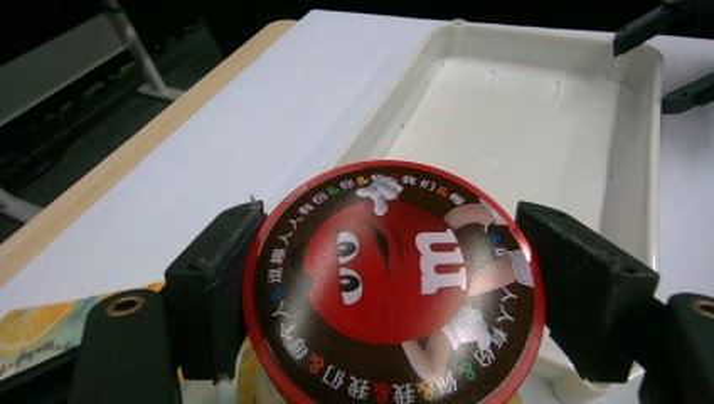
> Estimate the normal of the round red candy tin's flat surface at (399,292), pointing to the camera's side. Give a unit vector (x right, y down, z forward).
x=0.00, y=-0.50, z=-0.87
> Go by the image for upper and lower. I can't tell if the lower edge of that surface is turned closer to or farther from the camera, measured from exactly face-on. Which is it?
Closer.
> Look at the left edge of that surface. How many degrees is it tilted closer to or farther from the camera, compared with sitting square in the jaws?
0 deg.
